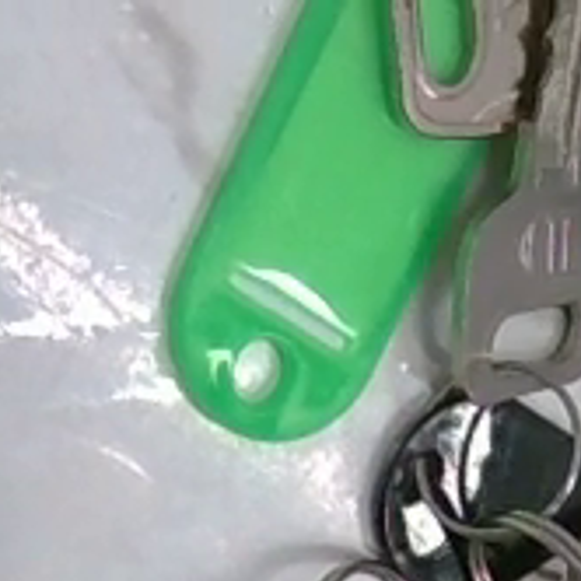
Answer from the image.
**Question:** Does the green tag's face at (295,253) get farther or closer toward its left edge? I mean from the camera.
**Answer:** Closer

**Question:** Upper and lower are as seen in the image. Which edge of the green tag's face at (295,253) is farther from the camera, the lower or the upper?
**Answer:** The lower edge

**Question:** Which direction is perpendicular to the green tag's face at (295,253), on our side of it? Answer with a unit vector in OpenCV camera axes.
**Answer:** (0.45, 0.16, -0.88)

